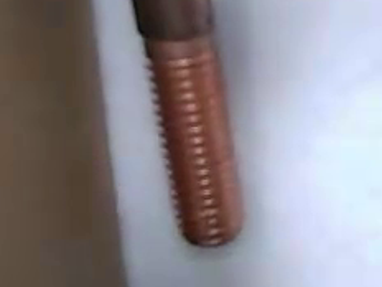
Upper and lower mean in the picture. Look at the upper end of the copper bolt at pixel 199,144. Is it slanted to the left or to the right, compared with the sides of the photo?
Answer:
to the left
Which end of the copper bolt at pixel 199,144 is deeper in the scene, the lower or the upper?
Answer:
the lower end
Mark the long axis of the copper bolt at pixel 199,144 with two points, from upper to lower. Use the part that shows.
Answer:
180,37 and 217,245
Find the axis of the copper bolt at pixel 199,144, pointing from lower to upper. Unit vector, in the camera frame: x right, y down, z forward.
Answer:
[-0.14, -0.95, -0.26]
